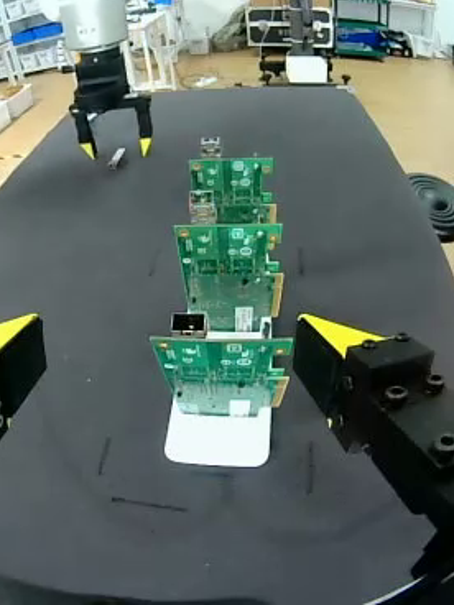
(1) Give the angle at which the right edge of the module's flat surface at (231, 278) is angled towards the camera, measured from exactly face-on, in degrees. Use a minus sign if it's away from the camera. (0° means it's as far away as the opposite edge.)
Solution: 7
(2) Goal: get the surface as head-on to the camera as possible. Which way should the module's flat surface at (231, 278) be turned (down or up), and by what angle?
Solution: turn it 51 degrees up
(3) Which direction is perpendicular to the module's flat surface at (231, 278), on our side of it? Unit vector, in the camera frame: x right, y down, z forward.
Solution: [-0.09, 0.81, -0.58]
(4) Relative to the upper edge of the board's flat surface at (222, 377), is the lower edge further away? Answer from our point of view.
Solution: yep
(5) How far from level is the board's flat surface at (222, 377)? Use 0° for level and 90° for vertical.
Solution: 90 degrees
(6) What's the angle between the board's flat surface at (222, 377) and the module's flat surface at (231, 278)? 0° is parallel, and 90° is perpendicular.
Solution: 2 degrees
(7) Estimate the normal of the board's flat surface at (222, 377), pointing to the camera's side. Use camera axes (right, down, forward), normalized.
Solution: [-0.06, 0.82, -0.57]
